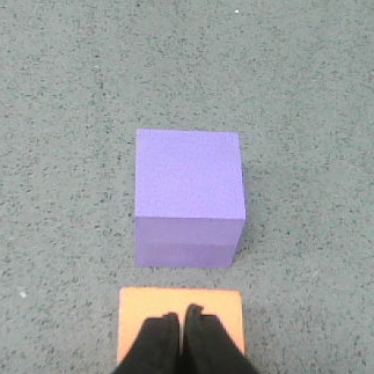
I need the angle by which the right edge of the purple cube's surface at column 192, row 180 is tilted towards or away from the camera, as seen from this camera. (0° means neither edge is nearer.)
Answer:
6° away from the camera
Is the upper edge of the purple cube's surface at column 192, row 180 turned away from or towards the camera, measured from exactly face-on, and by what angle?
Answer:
36° away from the camera
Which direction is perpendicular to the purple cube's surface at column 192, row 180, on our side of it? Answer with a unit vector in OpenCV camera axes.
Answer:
[0.07, -0.57, -0.82]
